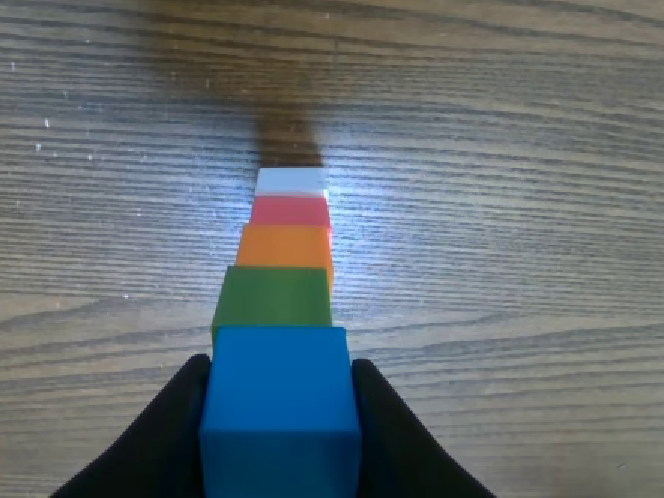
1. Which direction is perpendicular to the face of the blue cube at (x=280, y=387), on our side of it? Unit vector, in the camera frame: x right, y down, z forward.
[0.08, -0.84, -0.54]
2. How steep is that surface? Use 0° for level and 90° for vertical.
83°.
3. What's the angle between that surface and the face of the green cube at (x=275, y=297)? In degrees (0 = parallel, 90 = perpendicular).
4°.
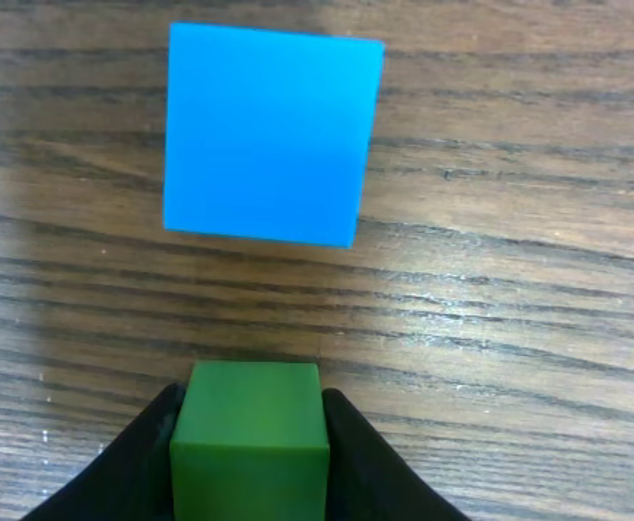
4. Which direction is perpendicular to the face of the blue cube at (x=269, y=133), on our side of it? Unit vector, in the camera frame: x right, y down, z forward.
[0.05, 0.27, -0.96]
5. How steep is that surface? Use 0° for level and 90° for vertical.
3°.
